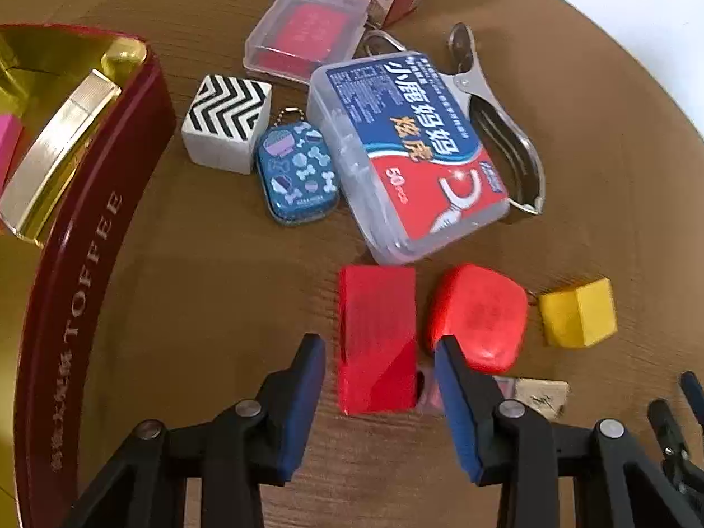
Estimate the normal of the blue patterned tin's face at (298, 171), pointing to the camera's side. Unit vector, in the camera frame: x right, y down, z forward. [0.18, -0.14, -0.97]
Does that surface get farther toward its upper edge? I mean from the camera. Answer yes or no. Yes
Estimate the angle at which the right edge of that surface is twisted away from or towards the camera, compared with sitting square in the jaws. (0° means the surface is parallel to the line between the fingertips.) Away by 14 deg
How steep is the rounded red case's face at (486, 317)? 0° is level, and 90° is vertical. 6 deg
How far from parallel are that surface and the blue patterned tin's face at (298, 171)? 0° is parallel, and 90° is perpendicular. 5 deg
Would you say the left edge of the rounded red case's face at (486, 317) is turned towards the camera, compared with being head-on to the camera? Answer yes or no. Yes
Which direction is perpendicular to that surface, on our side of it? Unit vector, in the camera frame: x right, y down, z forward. [0.14, -0.22, -0.97]
